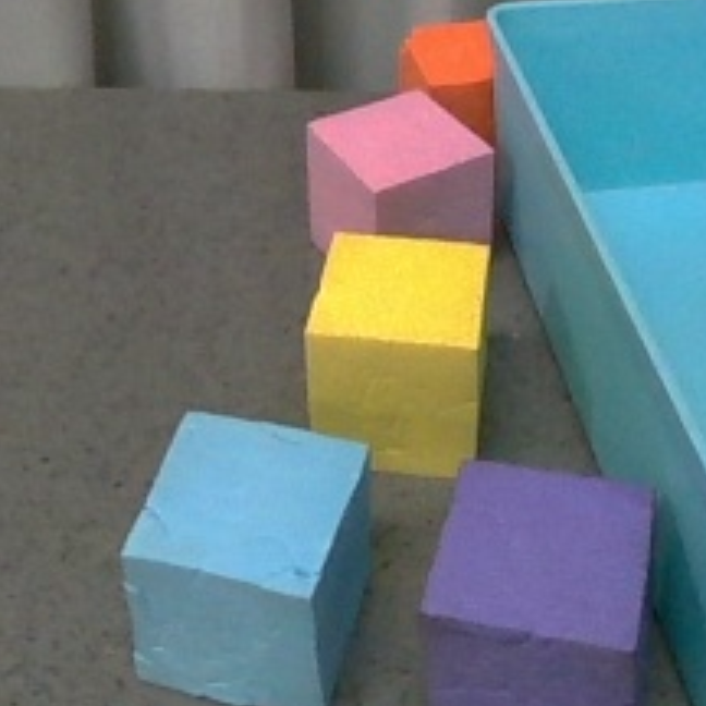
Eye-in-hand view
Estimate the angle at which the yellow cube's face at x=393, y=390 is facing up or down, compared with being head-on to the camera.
43° down.
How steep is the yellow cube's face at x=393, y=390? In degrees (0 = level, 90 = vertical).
90°.
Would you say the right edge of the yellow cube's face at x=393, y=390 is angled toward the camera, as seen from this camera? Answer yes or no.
Yes.
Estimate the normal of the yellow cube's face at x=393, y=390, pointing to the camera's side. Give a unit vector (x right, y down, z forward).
(-0.18, 0.65, -0.74)
